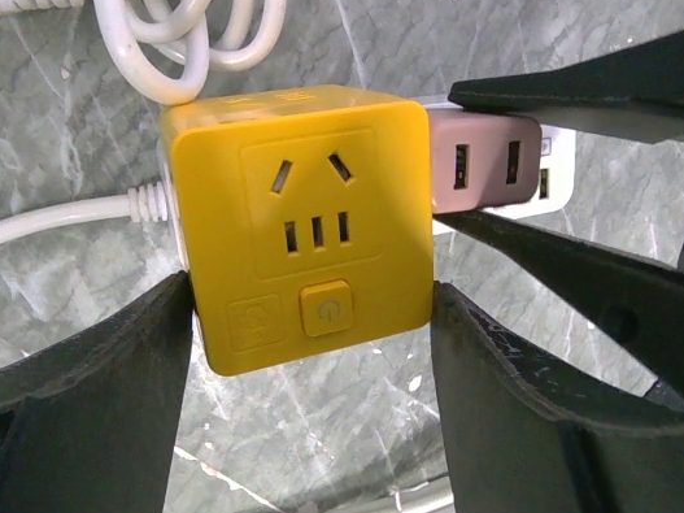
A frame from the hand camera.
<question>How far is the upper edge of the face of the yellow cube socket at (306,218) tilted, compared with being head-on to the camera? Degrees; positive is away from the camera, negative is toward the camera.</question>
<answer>-15</answer>
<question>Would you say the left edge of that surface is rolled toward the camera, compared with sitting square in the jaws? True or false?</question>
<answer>true</answer>
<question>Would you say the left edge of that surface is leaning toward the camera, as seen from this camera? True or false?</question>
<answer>true</answer>
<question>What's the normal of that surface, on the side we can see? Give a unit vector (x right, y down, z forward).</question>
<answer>x=0.32, y=0.32, z=-0.89</answer>
